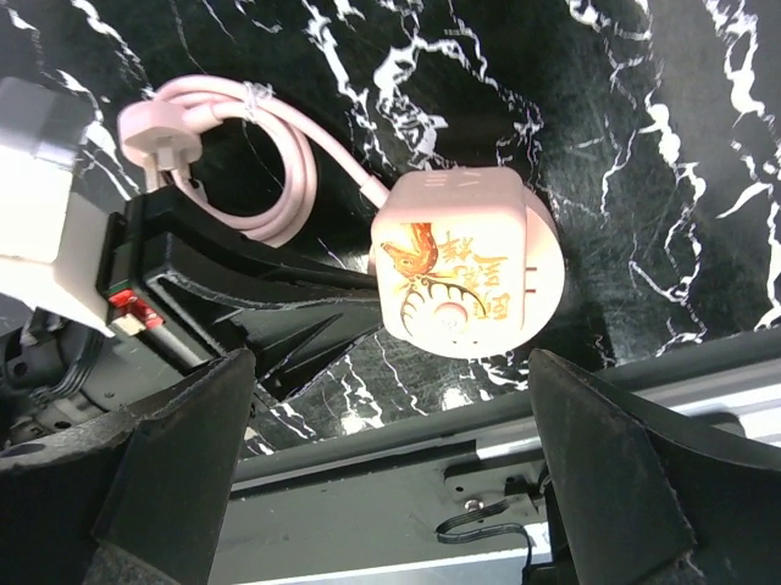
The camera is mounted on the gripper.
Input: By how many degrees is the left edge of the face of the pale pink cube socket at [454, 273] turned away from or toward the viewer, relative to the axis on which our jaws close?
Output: 11° away from the viewer
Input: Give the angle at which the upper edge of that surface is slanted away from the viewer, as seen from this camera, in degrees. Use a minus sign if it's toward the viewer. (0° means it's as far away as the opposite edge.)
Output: -28
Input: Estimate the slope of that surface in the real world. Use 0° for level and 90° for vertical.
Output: 1°
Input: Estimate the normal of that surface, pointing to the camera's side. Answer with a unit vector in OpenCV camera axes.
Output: (-0.19, 0.50, -0.85)
